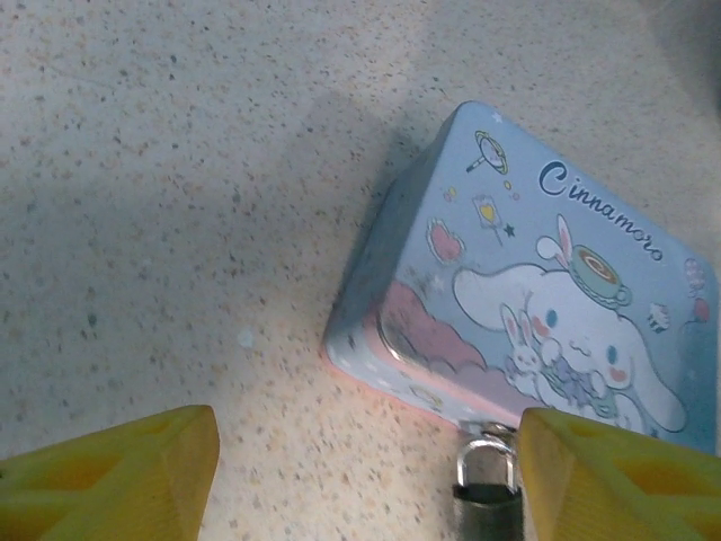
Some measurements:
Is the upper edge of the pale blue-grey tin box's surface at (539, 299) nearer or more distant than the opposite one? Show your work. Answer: Normal (right, down, forward): [0.39, -0.27, -0.88]
Result: More distant
